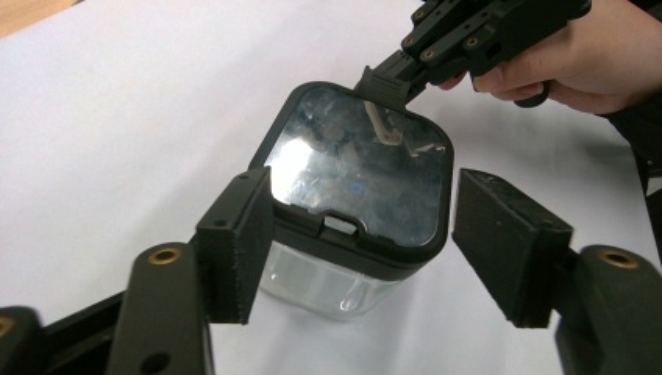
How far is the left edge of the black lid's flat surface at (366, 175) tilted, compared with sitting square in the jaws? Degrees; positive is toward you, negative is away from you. 10
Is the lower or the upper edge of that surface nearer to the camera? the lower edge
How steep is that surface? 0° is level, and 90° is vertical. 3°
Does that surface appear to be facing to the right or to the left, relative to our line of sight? to the right
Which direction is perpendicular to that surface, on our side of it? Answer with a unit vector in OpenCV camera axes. [0.17, -0.54, -0.82]
